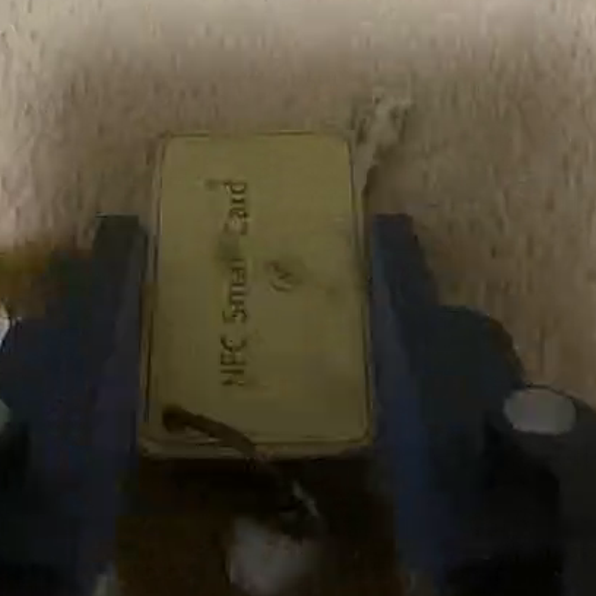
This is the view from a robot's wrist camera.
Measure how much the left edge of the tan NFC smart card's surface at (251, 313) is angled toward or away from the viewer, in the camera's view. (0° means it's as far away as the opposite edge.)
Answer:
Away by 4 degrees.
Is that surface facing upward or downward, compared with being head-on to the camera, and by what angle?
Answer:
Up by 19 degrees.
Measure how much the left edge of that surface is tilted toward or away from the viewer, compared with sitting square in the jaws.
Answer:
Away by 3 degrees.
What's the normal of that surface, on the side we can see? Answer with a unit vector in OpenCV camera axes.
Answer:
x=-0.01, y=-0.34, z=-0.94
